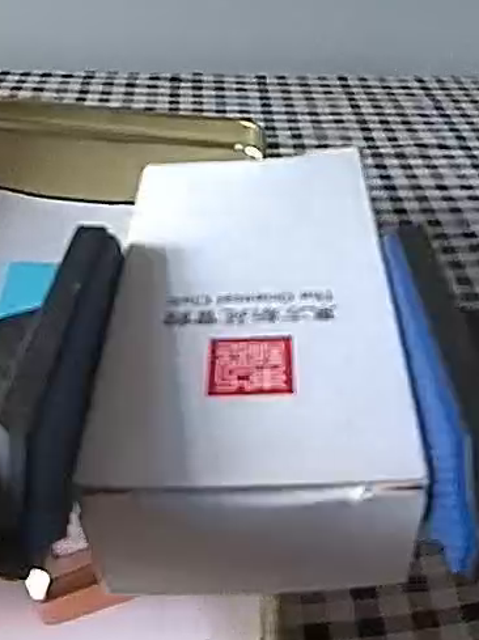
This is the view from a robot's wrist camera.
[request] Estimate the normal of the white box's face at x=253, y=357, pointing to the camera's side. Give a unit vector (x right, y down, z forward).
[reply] (-0.06, -0.73, -0.69)
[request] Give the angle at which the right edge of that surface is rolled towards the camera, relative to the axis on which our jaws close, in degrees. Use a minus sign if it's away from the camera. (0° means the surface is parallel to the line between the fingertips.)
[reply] 4
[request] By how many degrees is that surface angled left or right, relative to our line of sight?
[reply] 4° left.
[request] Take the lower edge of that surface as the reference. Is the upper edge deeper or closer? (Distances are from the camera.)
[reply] Deeper.
